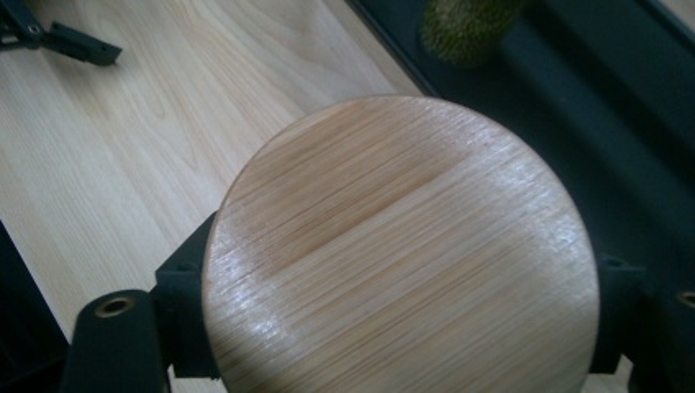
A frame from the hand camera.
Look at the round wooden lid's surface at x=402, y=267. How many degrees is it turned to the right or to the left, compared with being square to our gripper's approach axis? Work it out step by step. Normal (right, down, forward): (0.03, -0.12, -0.99)
Fingers: (-0.01, -0.31, 0.95)
Result: 1 degree right
